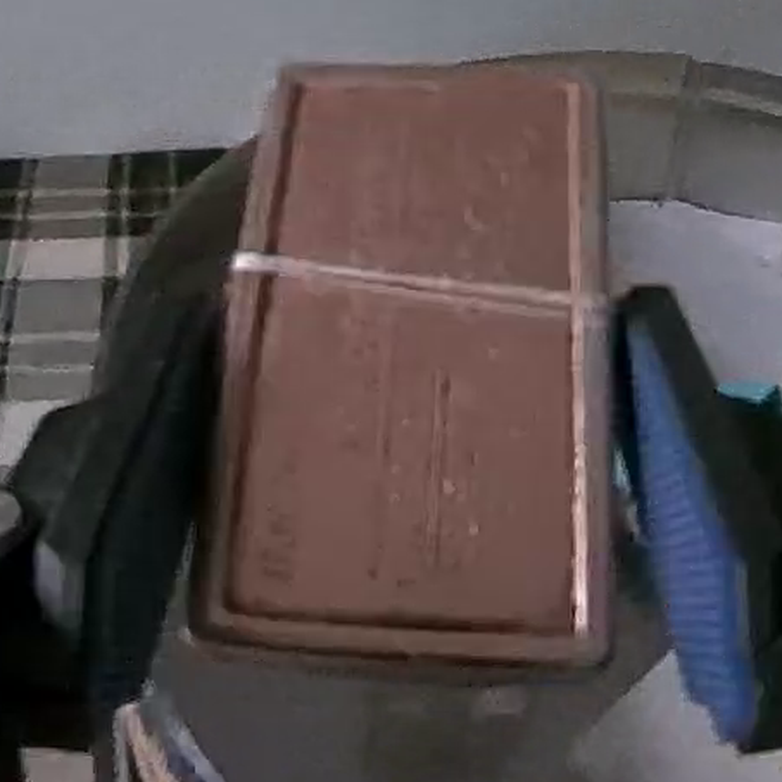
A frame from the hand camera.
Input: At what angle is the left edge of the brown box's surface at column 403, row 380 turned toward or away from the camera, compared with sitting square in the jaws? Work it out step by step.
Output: Normal (right, down, forward): (-0.04, -0.39, -0.92)
Line between the fingertips: (1.00, 0.01, -0.01)
Result: away by 2°
